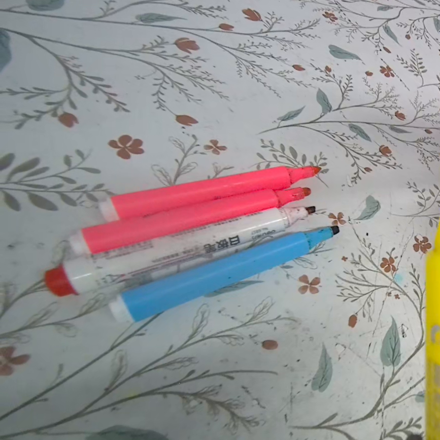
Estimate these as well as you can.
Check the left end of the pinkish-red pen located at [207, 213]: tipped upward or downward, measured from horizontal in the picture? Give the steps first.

Ends: left [69, 245]; right [309, 189]
Result: down

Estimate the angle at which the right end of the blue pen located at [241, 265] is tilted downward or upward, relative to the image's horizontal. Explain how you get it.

Ends: right [338, 229]; left [112, 314]
Result: up by 20°

